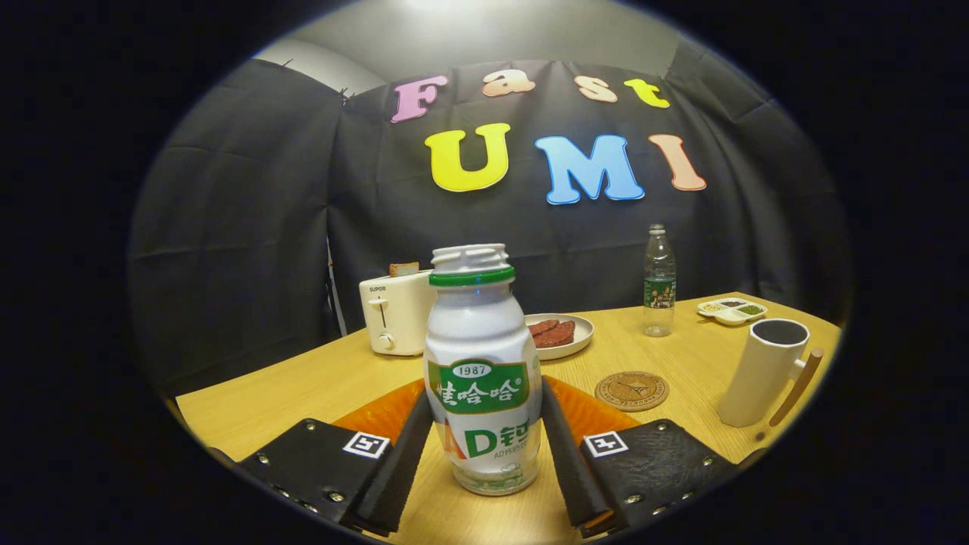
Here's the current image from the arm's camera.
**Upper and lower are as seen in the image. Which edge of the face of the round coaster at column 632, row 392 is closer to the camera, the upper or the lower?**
The lower edge.

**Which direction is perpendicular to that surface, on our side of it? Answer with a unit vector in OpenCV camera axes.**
(-0.10, -0.99, -0.12)

